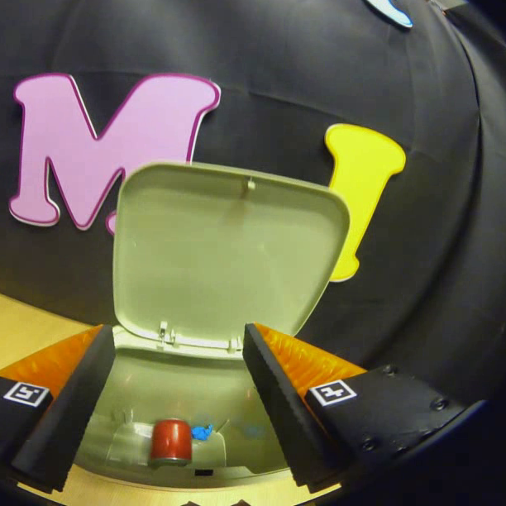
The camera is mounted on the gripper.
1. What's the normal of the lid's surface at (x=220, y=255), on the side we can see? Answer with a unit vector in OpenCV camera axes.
[0.16, 0.45, -0.88]
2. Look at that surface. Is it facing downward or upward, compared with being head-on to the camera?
Downward
